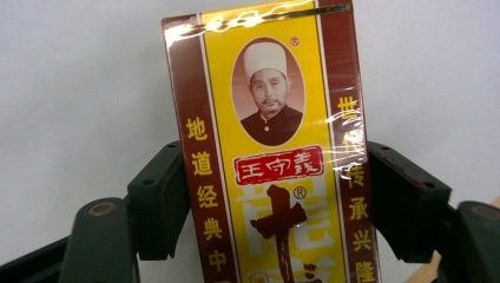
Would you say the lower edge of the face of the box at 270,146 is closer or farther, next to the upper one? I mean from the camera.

farther

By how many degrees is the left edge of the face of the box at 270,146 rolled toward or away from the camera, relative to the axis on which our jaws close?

1 degree toward the camera

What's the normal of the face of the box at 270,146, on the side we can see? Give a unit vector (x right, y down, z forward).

[0.02, 0.13, -0.99]

